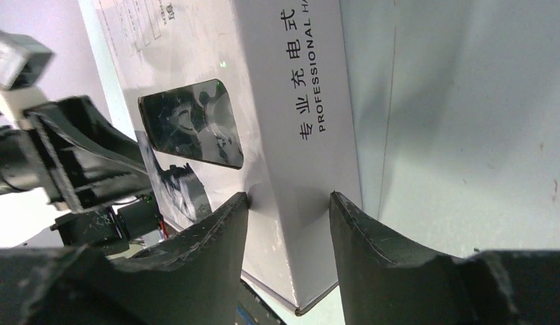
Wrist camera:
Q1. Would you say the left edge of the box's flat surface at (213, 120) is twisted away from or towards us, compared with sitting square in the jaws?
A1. Away from us.

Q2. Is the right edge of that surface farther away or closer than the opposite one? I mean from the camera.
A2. Closer.

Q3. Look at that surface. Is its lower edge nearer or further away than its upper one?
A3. Further away.

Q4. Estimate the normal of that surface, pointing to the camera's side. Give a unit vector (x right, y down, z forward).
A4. x=-0.75, y=0.30, z=-0.59

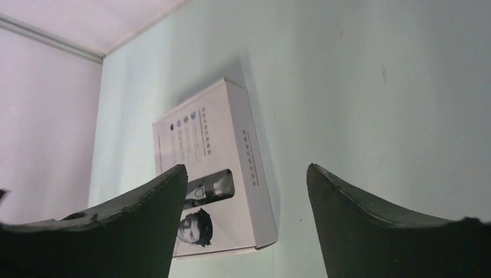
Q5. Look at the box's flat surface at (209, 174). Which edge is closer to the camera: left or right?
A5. The right edge.

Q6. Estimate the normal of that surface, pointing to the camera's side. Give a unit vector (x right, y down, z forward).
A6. x=-0.58, y=-0.16, z=-0.80

